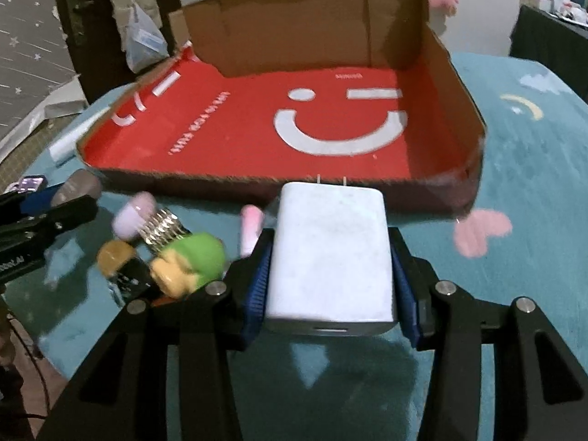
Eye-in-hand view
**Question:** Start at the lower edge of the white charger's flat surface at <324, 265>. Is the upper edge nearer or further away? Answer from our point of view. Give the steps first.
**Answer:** Normal (right, down, forward): [0.02, -0.55, -0.83]
Result: Further away.

